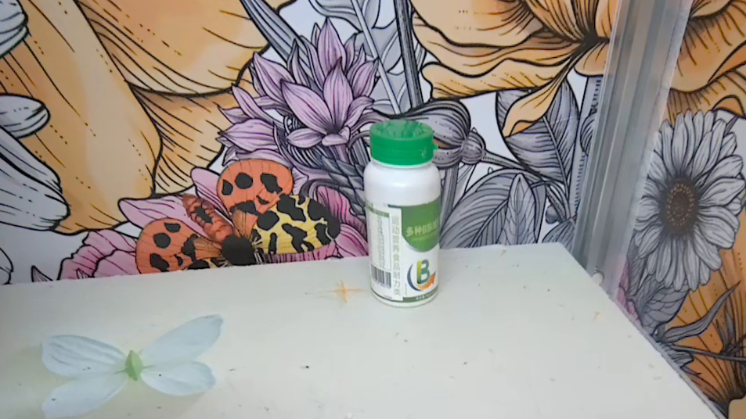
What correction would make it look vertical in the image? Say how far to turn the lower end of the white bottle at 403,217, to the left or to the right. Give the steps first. Ends: lower 407,304; upper 398,120
Result: Turn it 3 deg left.
